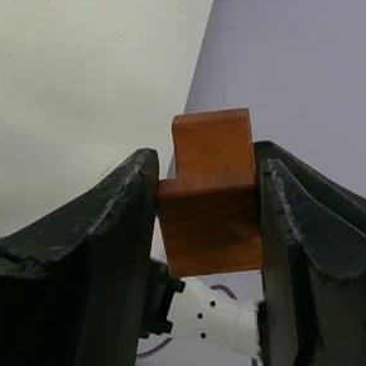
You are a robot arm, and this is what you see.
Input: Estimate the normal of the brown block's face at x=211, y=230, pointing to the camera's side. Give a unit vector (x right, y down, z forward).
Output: x=-0.07, y=0.55, z=-0.83
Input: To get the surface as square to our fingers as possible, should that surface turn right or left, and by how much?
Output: turn it left by 1 deg
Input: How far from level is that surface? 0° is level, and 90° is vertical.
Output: 69 deg
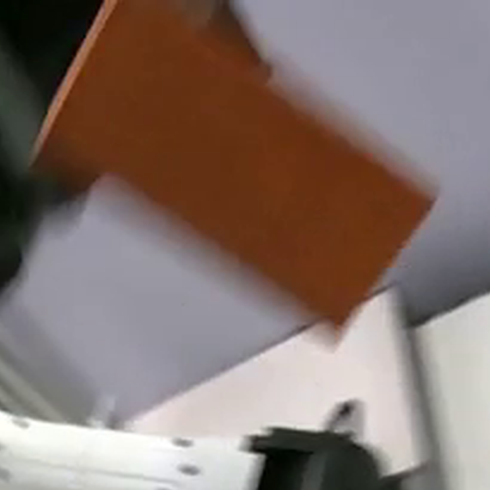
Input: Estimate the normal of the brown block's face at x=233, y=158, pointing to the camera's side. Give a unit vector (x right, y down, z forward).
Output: x=0.05, y=0.22, z=-0.97
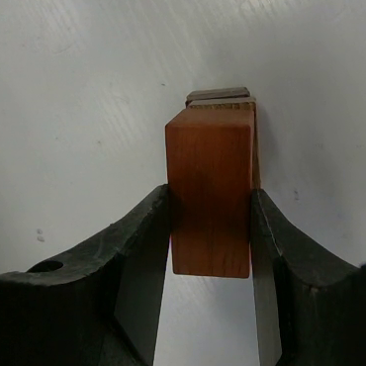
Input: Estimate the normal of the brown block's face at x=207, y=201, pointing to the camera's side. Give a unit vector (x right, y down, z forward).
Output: x=-0.22, y=0.33, z=-0.92
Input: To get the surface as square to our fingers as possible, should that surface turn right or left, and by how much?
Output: turn it right by 8 deg
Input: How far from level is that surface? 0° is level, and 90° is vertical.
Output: 3 deg
